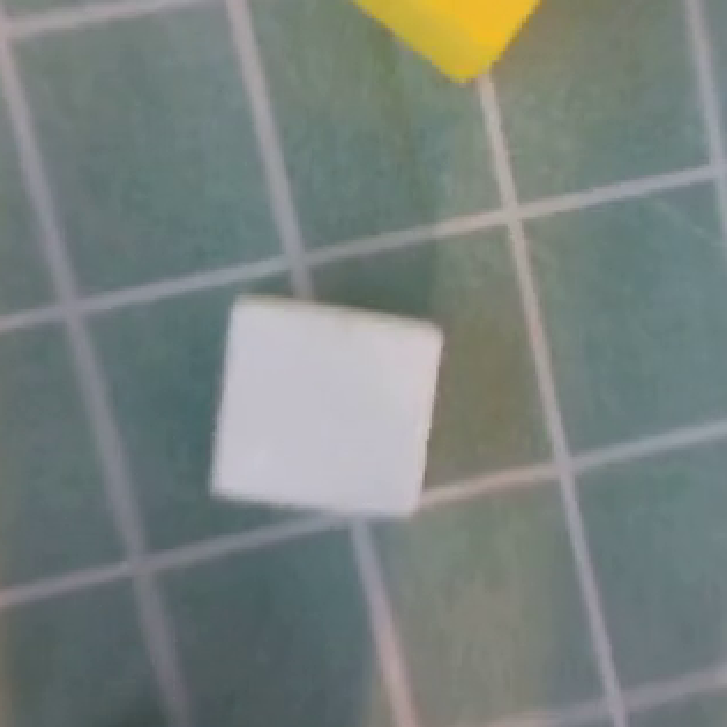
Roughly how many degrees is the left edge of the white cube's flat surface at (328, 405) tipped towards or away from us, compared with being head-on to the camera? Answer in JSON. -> {"direction": "none", "degrees": 0}
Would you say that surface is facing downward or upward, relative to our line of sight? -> down
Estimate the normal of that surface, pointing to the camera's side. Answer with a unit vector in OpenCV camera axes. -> [0.03, 0.20, -0.98]
